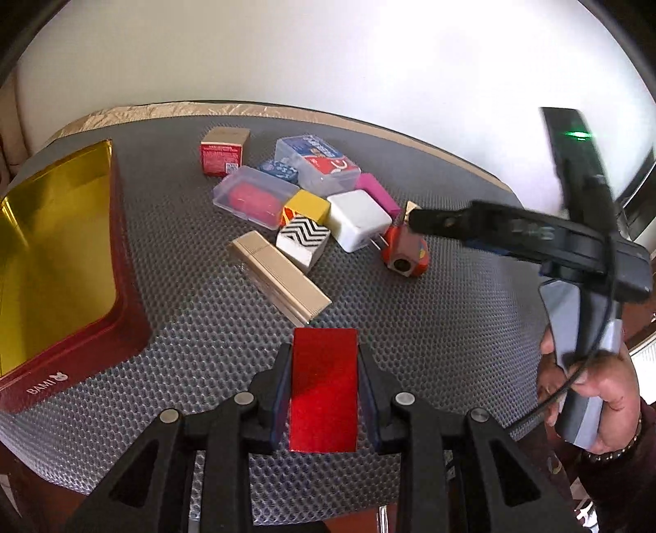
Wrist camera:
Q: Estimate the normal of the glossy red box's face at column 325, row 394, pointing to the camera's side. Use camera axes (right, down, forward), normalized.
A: x=0.02, y=-0.42, z=-0.91
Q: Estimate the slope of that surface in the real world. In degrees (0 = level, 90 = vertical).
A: 18°
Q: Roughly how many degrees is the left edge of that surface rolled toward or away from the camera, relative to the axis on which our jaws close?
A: 0°
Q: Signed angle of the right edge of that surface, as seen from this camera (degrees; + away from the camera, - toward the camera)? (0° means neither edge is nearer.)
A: 1
